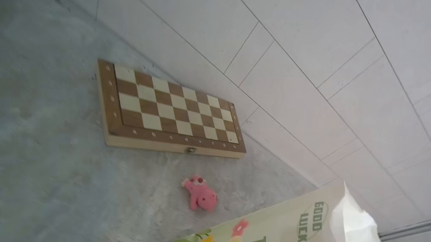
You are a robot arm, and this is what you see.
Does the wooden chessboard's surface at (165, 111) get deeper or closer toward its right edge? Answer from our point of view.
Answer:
deeper
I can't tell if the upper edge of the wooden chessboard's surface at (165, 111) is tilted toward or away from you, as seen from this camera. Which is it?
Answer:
away
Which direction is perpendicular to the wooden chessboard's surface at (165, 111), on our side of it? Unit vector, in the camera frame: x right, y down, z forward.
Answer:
(0.49, -0.55, -0.68)
